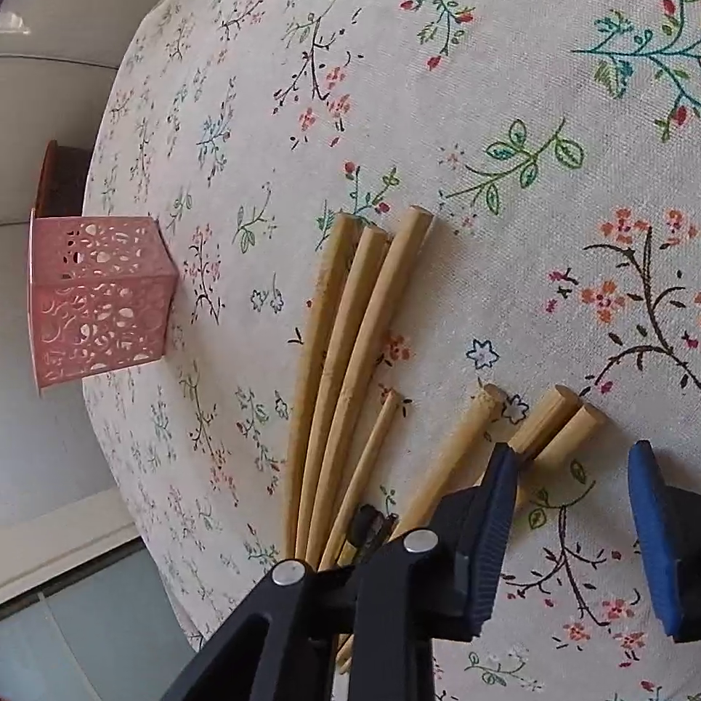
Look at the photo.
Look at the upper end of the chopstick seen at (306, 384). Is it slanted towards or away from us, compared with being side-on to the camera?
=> towards
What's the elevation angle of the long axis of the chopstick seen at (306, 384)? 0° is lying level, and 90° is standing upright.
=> 0°
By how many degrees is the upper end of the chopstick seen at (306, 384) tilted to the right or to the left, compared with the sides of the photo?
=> right by 10°
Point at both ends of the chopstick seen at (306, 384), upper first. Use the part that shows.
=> (351, 215) and (288, 558)
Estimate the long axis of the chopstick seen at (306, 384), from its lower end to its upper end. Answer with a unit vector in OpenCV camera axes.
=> x=0.24, y=-0.88, z=-0.41
